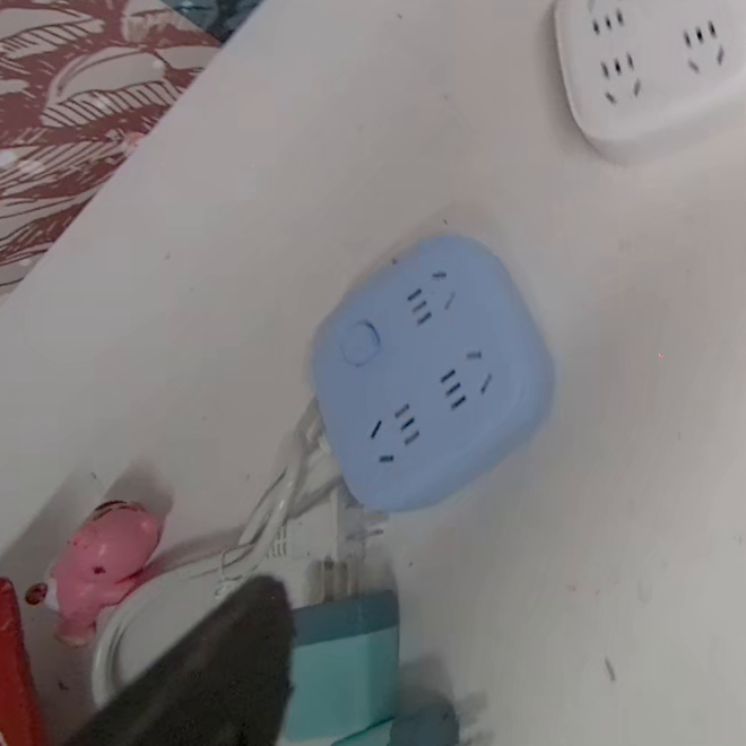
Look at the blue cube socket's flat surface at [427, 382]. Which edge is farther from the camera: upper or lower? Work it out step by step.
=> Normal (right, down, forward): [-0.58, -0.16, -0.79]
Result: Upper.
